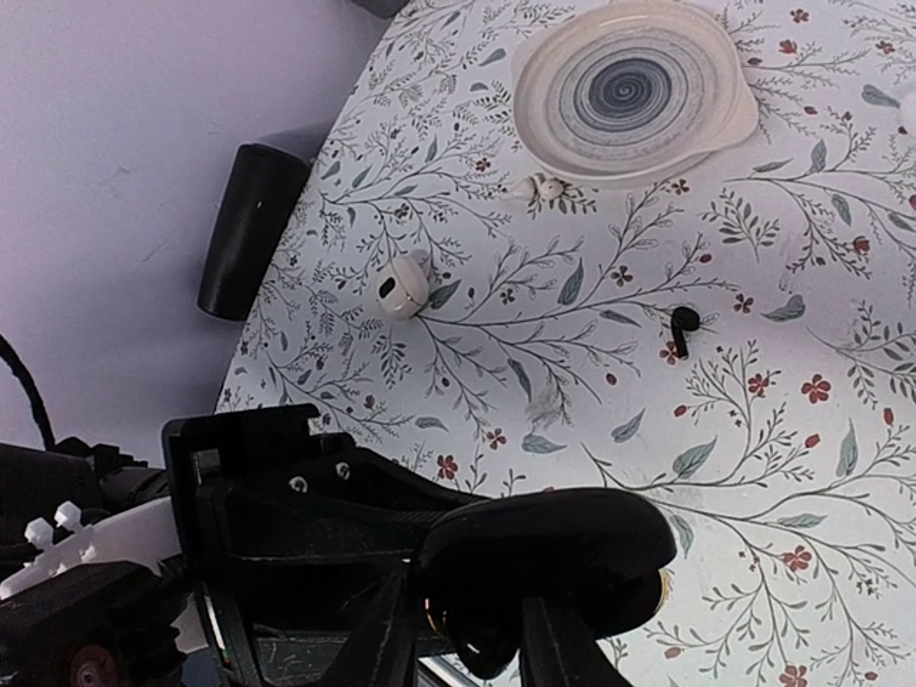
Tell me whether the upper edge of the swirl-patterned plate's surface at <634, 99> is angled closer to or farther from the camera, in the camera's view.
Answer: Farther.
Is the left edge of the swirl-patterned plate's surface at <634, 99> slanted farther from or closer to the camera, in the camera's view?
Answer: Farther.
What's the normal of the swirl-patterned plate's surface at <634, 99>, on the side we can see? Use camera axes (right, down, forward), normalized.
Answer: x=-0.56, y=-0.21, z=-0.80
